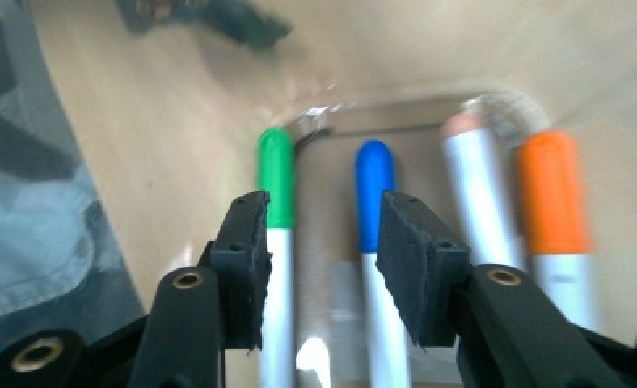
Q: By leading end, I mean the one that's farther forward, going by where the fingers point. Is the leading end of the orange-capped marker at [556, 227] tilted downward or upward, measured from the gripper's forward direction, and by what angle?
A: 63 degrees up
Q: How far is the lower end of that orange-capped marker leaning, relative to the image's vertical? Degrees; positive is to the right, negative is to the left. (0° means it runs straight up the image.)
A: 9
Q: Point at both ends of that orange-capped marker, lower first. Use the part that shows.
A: [572, 328] and [542, 132]
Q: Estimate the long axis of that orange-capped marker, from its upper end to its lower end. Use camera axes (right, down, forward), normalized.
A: [0.04, 0.99, -0.16]
